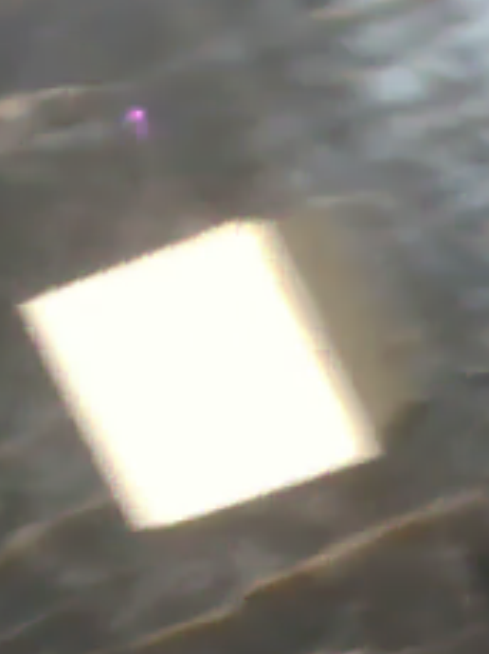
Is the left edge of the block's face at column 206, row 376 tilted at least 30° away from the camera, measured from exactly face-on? no
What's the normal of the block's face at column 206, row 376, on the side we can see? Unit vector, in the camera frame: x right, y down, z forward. x=-0.32, y=0.18, z=-0.93
